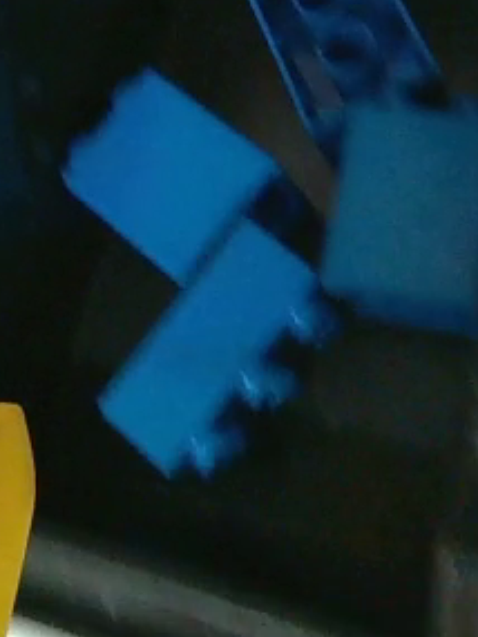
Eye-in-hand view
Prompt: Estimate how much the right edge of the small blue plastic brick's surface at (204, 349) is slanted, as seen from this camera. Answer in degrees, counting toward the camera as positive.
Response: 20

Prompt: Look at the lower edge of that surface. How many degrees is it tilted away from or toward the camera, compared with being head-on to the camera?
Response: toward by 7°

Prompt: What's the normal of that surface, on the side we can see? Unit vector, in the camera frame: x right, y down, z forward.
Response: x=-0.31, y=-0.15, z=-0.94

